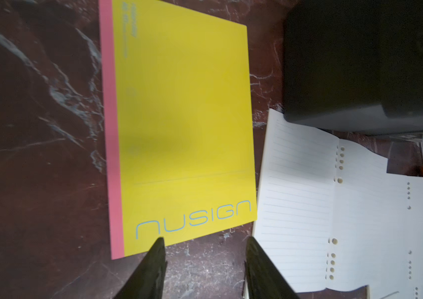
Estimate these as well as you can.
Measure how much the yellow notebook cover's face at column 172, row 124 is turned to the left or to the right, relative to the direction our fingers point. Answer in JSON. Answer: {"direction": "right", "degrees": 27}
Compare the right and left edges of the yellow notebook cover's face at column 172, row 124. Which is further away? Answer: the right edge
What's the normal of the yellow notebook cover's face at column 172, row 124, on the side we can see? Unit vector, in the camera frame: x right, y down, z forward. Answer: (0.44, -0.04, -0.90)
